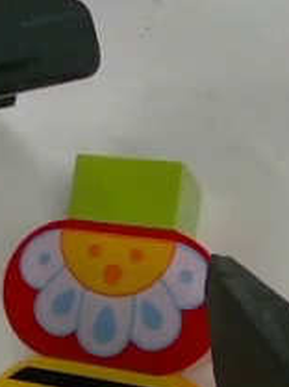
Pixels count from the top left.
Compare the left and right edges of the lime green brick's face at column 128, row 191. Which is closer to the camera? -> right
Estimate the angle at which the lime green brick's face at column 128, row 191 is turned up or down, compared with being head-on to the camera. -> up by 16 deg
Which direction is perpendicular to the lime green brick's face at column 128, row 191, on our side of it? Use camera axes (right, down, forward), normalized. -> [-0.28, -0.25, -0.93]
